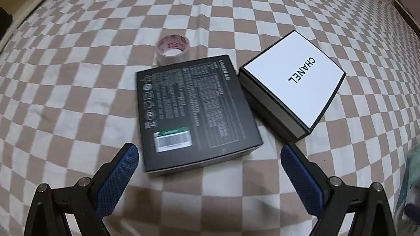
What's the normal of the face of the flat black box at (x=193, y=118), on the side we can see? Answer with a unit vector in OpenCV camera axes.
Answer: (0.05, -0.34, -0.94)
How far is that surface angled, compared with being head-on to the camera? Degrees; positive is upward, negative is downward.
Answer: 20
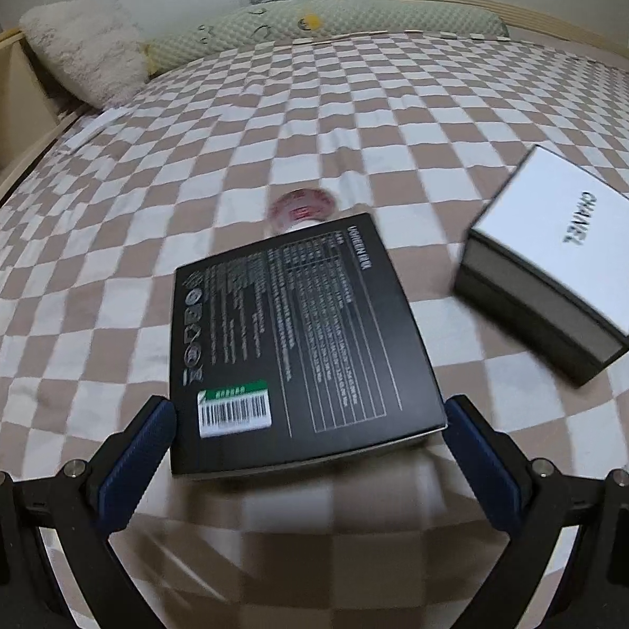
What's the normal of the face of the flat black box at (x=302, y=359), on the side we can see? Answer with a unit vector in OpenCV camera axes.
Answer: (-0.17, -0.47, -0.86)
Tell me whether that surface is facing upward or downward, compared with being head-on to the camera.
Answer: up
